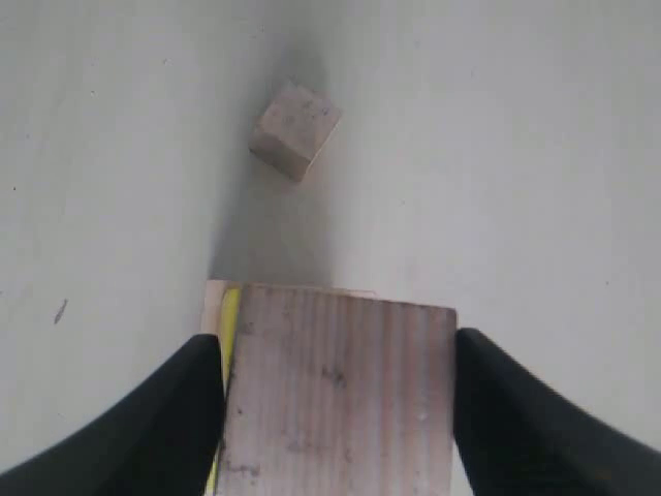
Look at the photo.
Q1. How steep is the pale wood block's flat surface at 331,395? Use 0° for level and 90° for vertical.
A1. 11°.

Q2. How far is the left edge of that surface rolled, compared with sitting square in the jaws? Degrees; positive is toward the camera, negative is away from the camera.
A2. 1

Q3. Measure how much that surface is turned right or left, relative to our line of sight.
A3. Right by 3°.

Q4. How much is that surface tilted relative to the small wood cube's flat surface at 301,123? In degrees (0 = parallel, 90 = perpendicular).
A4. 9°.

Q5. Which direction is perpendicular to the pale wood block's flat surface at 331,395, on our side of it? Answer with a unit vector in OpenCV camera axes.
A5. (0.05, -0.21, -0.98)

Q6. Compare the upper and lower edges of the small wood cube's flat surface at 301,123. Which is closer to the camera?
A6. The lower edge.

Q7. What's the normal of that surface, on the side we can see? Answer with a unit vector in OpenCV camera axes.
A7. (0.20, -0.18, -0.96)

